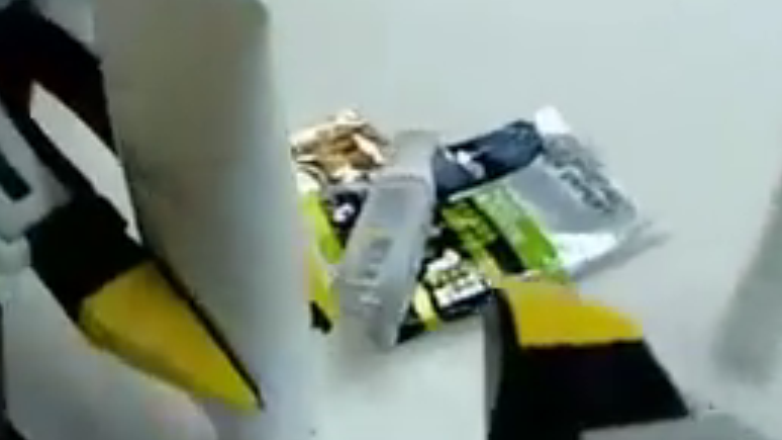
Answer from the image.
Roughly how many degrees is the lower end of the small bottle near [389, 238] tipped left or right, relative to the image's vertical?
16° left
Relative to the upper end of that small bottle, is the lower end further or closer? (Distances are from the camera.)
closer
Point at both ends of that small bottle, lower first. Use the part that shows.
[358, 342] and [417, 131]
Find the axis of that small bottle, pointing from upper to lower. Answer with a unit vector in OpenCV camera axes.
(-0.18, 0.67, -0.72)
